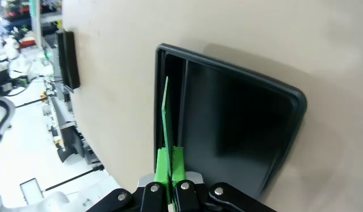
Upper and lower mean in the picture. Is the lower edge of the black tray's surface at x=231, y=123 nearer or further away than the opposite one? further away
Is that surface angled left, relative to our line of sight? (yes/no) yes
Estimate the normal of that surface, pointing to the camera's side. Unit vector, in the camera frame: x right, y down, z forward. (-0.74, 0.26, -0.62)
